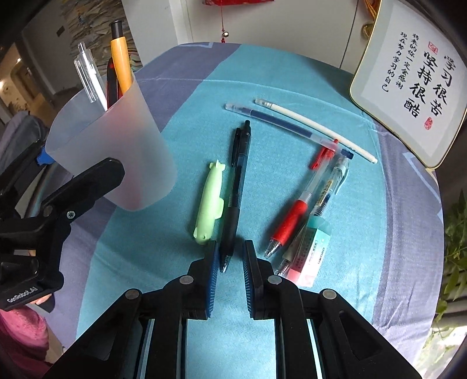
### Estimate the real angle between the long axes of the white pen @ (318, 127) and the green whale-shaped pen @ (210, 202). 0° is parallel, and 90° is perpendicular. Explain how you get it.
Ends: right (376, 162); left (254, 100)
Axis, left to right (right, down, forward): [0.85, 0.46, -0.25]
Other ends: upper (219, 160); lower (201, 244)
Other axis, lower to upper: [0.14, -0.89, 0.44]
Result: 67 degrees

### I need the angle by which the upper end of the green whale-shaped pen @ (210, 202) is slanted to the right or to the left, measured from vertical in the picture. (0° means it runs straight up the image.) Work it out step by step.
Ends: upper (219, 160); lower (201, 244)
Result: right by 12 degrees

